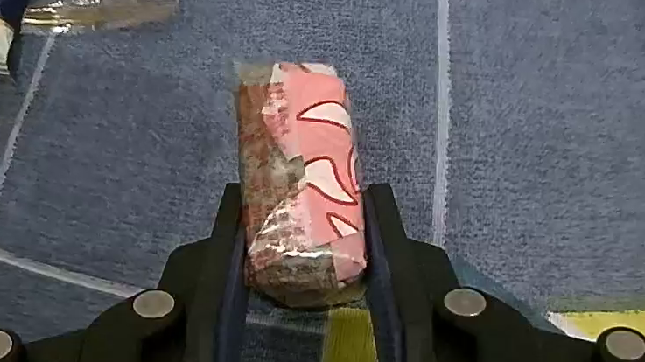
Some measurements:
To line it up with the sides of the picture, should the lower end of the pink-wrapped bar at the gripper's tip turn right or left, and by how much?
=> turn it 6° left
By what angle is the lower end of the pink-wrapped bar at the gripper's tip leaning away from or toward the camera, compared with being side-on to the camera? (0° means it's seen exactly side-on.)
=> 20° toward
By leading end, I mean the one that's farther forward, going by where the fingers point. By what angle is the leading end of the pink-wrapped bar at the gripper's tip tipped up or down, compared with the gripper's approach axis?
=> 43° up
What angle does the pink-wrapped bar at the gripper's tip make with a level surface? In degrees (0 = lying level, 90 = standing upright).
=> 1°
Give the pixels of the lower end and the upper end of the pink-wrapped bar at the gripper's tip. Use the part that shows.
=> column 313, row 309 and column 287, row 58
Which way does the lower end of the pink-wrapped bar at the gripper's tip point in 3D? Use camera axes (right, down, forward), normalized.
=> (0.11, 0.94, -0.33)
